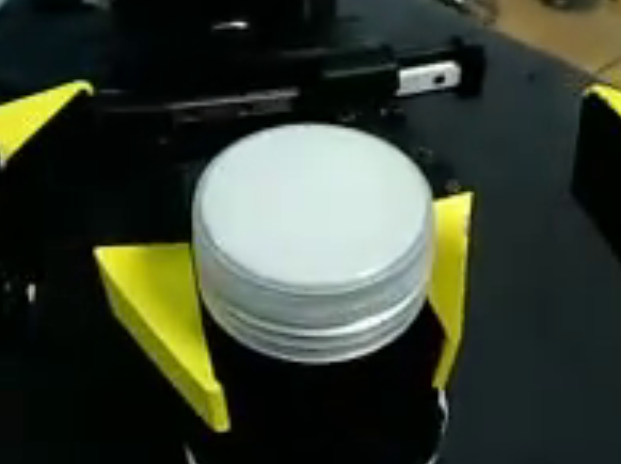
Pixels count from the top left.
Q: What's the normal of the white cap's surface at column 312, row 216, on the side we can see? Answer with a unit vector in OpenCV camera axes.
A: (-0.01, -0.55, -0.83)
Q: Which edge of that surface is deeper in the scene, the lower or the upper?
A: upper
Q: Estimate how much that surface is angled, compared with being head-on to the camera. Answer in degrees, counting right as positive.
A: -1
